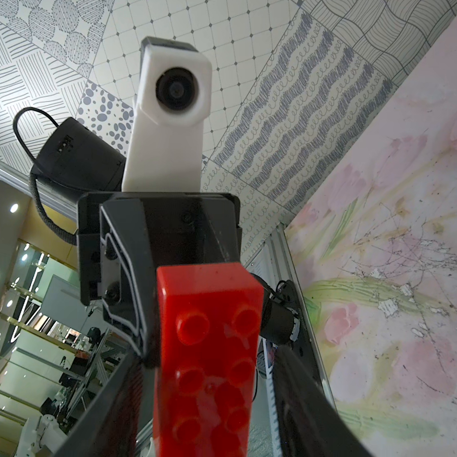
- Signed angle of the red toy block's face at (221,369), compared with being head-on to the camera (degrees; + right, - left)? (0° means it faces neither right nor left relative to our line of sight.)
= 17
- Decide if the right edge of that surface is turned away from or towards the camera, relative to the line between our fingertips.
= Away.
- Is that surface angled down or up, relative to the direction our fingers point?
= Up.
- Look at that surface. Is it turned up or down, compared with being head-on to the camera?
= Down.
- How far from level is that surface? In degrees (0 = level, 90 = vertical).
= 85°.
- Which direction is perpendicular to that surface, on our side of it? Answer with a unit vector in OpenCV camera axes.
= [0.25, 0.27, -0.93]
